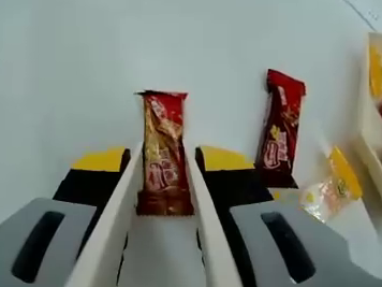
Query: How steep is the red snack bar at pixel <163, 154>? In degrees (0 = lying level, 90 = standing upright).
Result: 4 degrees
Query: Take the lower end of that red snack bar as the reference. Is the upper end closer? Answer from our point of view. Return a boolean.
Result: false
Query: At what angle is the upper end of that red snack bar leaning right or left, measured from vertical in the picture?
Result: left by 2 degrees
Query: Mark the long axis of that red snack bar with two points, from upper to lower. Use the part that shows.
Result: <162, 91> and <165, 215>
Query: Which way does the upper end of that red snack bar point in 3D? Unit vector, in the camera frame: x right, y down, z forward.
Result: x=-0.09, y=-0.95, z=0.30
